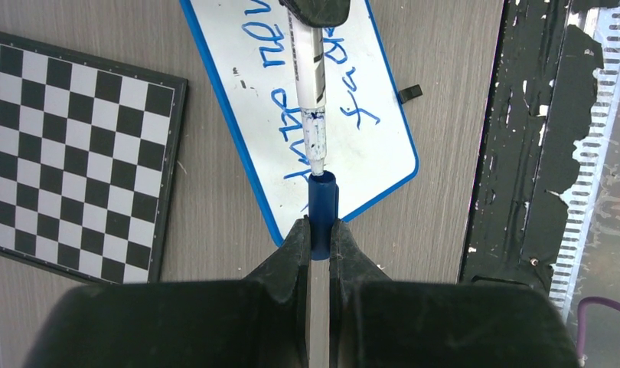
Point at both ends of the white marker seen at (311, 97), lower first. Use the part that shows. (318, 175) and (303, 9)
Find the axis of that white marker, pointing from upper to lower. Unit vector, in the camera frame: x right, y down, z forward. [0.09, 0.80, 0.59]
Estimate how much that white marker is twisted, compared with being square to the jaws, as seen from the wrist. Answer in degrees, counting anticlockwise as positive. 4
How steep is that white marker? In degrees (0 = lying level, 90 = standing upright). 27 degrees
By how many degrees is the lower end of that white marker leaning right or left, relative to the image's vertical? right by 5 degrees
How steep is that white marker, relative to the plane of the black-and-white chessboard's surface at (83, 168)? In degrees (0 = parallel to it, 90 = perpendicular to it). 27 degrees
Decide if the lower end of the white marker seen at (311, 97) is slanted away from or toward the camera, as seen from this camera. away
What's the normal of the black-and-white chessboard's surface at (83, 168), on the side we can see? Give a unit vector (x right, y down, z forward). [-0.19, 0.17, -0.97]
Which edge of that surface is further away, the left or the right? left
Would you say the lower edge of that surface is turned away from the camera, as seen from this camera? yes
